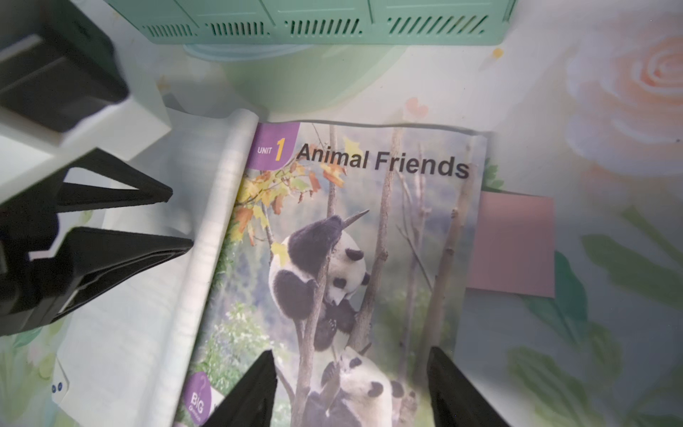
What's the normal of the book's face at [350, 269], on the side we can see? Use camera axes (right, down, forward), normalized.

x=-0.22, y=-0.21, z=-0.95

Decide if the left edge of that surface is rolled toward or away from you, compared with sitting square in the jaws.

away

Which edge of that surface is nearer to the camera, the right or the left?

right

